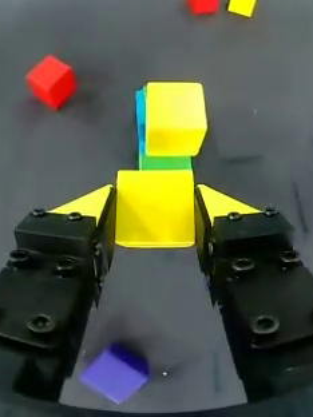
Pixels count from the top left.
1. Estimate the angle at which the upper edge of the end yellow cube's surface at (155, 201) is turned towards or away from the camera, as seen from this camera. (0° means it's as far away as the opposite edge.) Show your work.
Normal (right, down, forward): x=-0.02, y=-0.36, z=-0.93
Result: away by 22°
